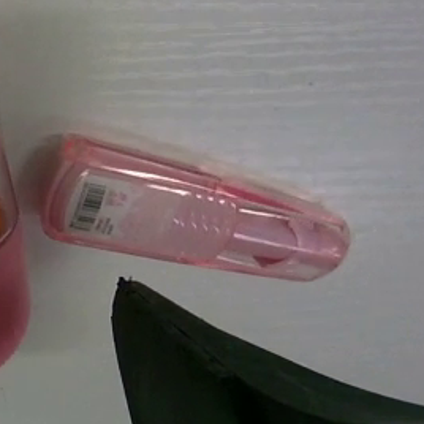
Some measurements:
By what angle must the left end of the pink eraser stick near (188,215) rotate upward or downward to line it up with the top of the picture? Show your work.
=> Ends: left (50,181); right (346,255)
Result: turn it 14° downward
